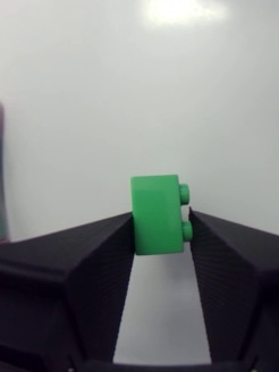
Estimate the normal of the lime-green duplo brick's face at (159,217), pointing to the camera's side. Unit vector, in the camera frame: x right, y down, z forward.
[-0.08, -0.05, -1.00]
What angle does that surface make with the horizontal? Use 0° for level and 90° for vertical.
15 deg
